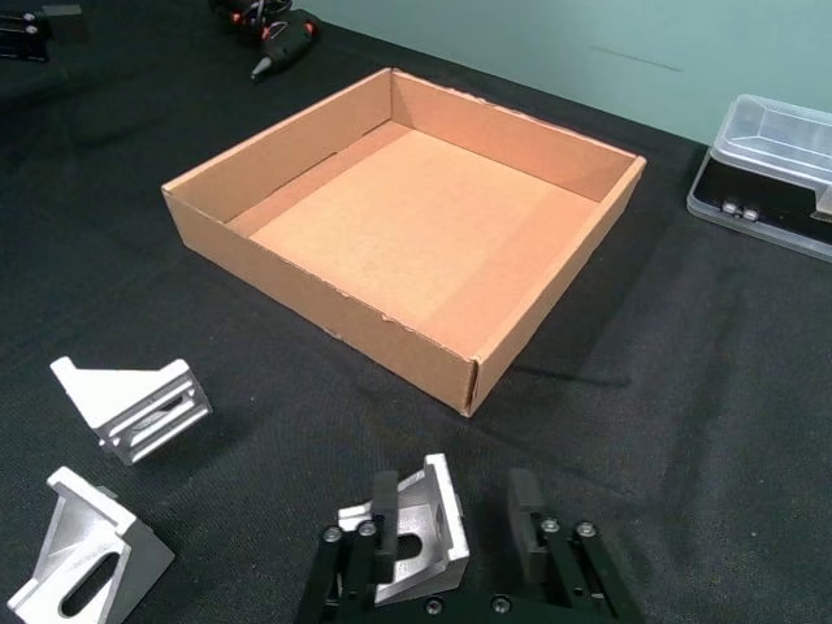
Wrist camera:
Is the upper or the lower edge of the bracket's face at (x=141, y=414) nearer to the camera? Upper.
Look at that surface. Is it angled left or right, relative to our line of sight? Right.
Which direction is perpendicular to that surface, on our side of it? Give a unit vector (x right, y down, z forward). x=0.71, y=0.55, z=-0.44
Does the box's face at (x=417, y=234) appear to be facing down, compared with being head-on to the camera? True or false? False.
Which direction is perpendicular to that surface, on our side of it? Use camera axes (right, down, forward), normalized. x=0.05, y=-0.67, z=-0.74
